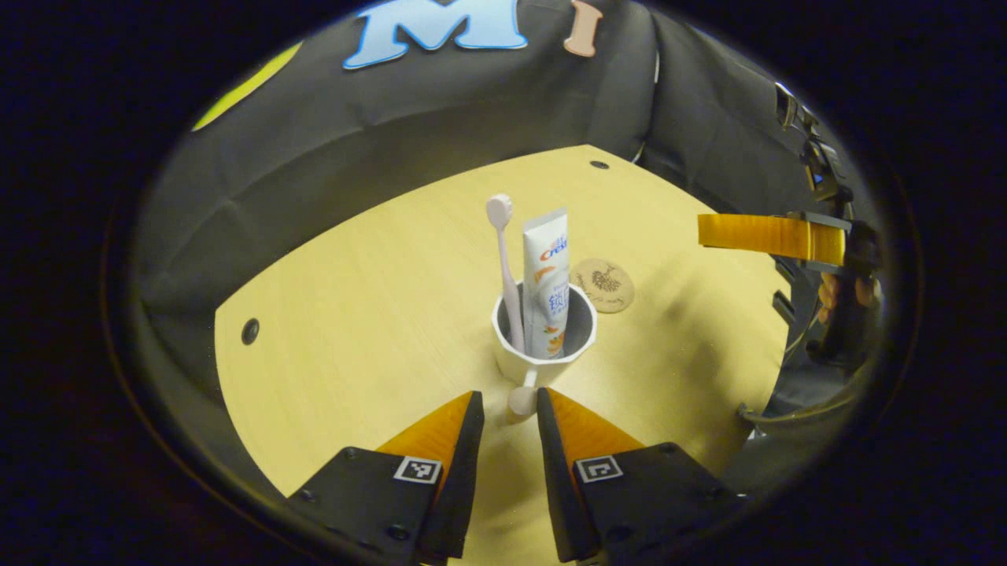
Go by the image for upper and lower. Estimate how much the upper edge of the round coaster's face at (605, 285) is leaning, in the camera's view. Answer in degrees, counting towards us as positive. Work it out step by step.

Normal (right, down, forward): x=-0.01, y=-0.60, z=-0.80
Result: -38

